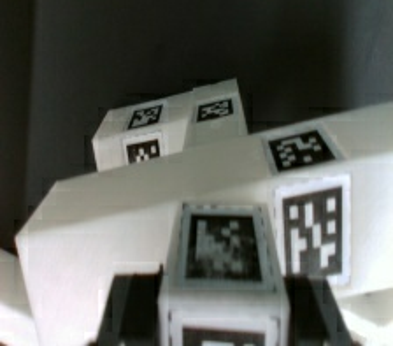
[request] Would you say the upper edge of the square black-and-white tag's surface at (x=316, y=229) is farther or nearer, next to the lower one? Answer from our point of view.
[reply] Nearer.
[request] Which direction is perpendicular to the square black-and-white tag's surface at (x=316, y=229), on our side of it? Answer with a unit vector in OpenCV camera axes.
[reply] [-0.06, 0.38, -0.92]
